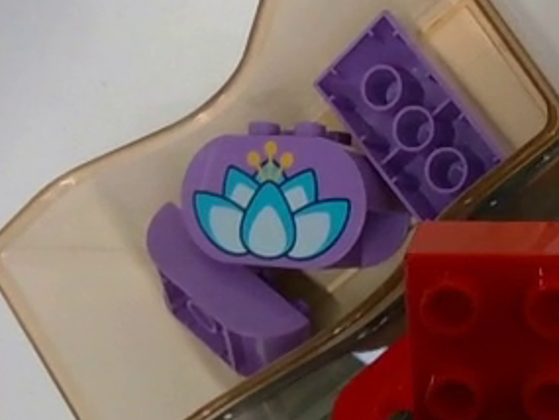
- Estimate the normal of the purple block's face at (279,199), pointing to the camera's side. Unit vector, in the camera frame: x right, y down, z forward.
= x=-0.55, y=-0.07, z=-0.83
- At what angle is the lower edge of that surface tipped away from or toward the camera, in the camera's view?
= Toward by 5 degrees
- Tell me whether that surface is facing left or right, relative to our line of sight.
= Left
